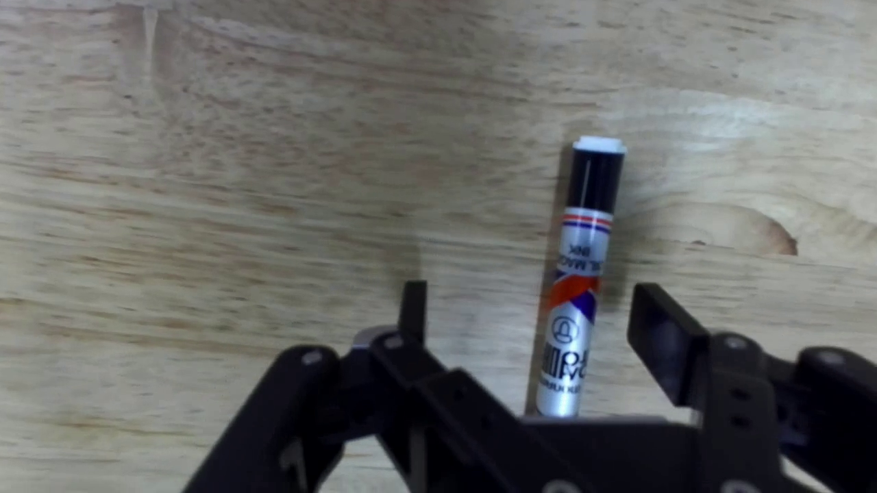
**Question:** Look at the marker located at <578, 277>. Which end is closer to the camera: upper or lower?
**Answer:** upper

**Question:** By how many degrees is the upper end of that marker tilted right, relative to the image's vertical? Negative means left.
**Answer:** 9

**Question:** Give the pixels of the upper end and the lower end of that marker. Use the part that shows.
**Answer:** <601, 137> and <555, 417>

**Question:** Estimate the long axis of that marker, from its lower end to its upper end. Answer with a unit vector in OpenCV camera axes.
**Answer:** (0.09, -0.97, -0.23)

